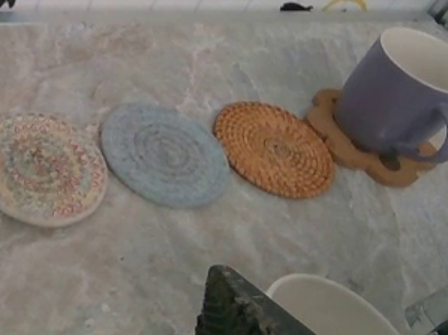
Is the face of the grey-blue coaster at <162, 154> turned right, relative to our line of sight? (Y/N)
Y
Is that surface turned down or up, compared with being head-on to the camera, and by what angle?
up by 42°
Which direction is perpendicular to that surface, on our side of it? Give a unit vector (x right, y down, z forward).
[0.40, -0.62, -0.67]
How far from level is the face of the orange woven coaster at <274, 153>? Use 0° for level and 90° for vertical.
0°
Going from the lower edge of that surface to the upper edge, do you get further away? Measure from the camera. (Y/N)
Y
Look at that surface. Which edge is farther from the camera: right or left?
right
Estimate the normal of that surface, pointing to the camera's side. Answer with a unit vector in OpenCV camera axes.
[0.41, -0.62, -0.67]
